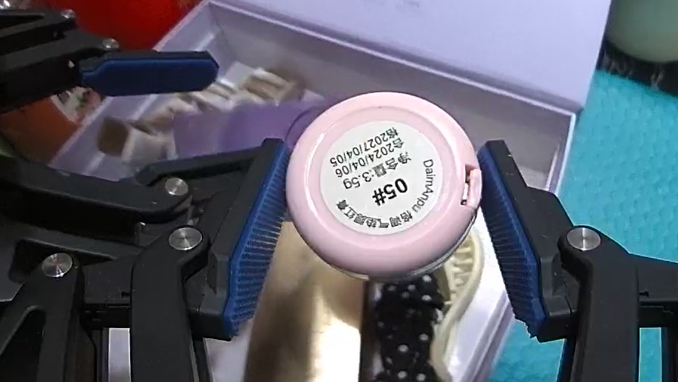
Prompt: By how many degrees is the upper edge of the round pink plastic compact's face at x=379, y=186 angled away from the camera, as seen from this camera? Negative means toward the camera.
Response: 18

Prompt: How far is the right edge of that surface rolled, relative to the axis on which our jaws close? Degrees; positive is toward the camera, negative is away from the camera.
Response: 6

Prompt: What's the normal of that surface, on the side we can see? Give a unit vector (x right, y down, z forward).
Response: x=-0.19, y=-0.30, z=-0.93

